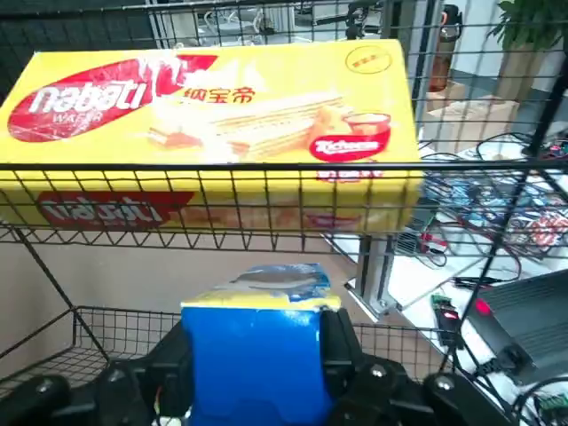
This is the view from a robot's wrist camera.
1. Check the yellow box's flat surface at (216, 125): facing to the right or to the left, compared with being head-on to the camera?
to the left
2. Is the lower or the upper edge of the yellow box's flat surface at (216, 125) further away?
the upper edge
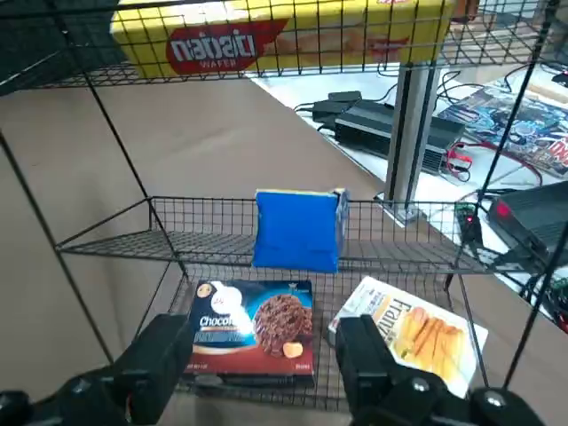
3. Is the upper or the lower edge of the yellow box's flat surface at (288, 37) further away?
the lower edge
